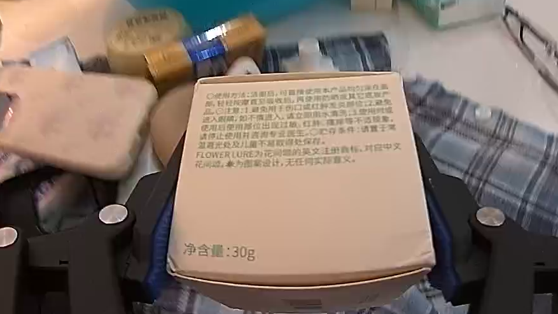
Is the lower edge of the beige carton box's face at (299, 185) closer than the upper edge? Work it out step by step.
Normal (right, down, forward): x=-0.10, y=-0.51, z=-0.85
Result: yes
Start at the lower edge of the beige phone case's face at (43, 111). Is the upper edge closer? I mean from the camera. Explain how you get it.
Normal (right, down, forward): x=-0.16, y=-0.50, z=-0.85
Result: no
